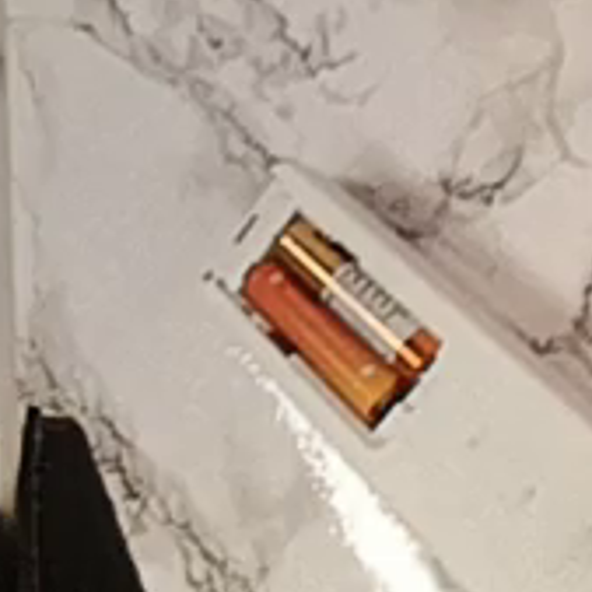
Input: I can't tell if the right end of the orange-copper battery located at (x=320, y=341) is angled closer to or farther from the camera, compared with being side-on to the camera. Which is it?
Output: Closer
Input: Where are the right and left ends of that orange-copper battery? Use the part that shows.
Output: (x=390, y=408) and (x=251, y=273)
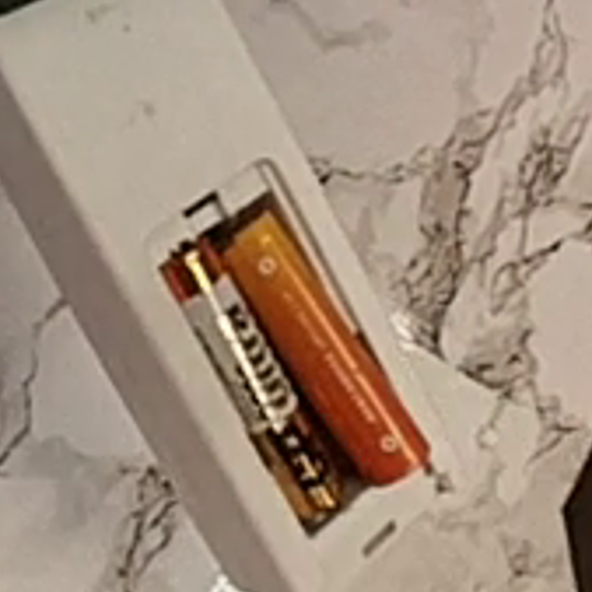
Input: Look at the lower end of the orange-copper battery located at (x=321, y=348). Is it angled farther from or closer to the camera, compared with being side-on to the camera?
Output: Farther
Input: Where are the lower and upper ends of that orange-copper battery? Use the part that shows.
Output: (x=405, y=480) and (x=237, y=216)
